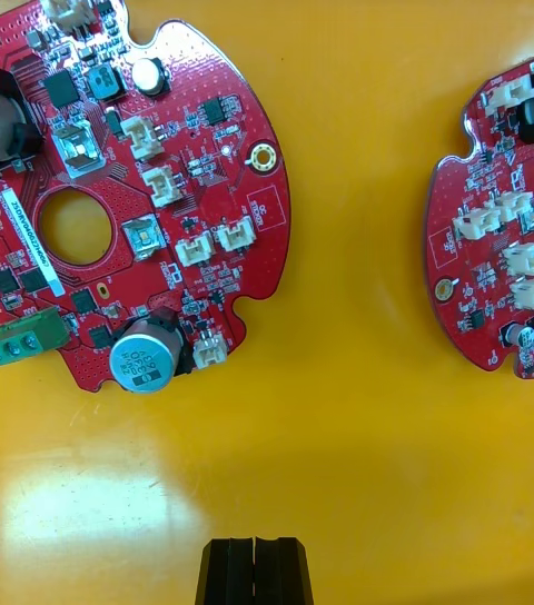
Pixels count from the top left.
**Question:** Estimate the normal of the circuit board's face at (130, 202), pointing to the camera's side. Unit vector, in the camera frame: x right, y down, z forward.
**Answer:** (0.03, 0.29, -0.96)

